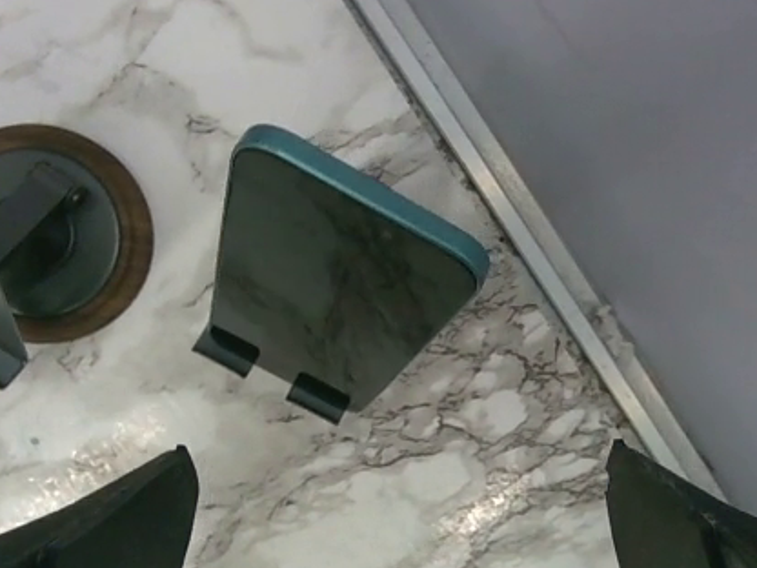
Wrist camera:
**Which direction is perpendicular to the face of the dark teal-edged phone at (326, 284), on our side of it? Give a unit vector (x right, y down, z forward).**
x=-0.42, y=0.78, z=-0.46

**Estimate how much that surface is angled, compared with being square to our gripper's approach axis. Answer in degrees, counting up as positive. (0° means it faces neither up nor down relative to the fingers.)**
-15

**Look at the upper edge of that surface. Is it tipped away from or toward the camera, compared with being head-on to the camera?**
Toward the camera.

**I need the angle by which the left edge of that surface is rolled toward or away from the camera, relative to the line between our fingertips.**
23 deg away from the camera.

